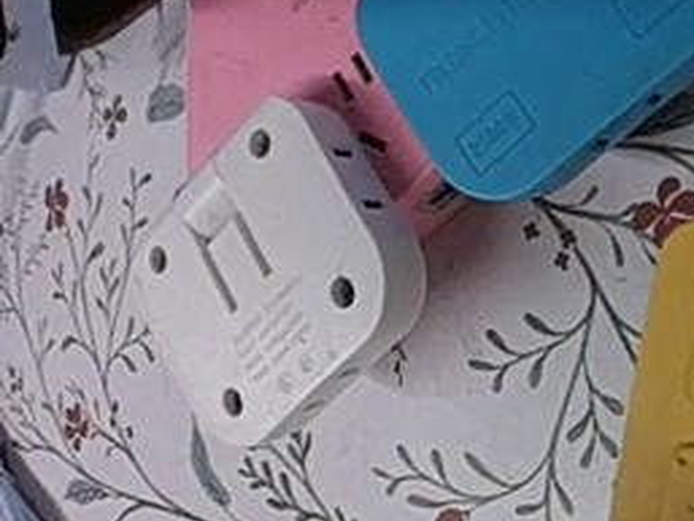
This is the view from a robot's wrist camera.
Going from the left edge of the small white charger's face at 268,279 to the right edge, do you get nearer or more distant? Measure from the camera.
nearer
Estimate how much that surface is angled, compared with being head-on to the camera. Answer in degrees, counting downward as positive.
4
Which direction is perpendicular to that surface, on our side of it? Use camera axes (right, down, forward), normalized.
(-0.59, 0.03, -0.81)
